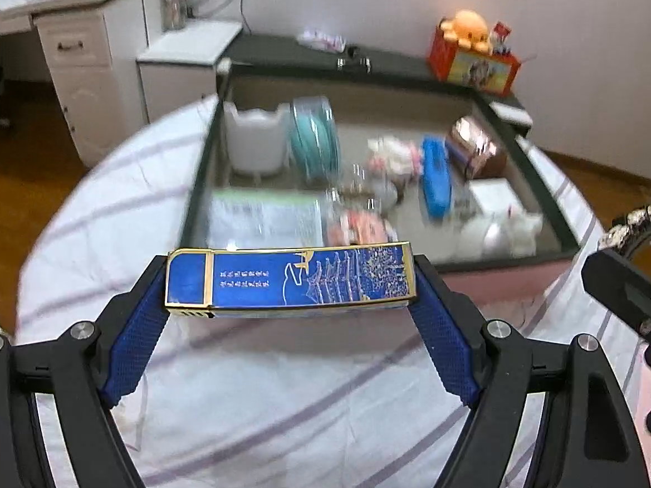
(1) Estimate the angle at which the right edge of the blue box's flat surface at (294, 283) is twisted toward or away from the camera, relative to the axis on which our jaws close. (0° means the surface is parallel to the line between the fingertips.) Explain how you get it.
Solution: Normal (right, down, forward): x=0.11, y=-0.38, z=-0.92
Line between the fingertips: x=0.99, y=-0.01, z=0.13
Result: 0°
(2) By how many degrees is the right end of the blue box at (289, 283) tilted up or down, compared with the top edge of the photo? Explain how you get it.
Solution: Ends: right (413, 269); left (165, 287)
Result: 4° up
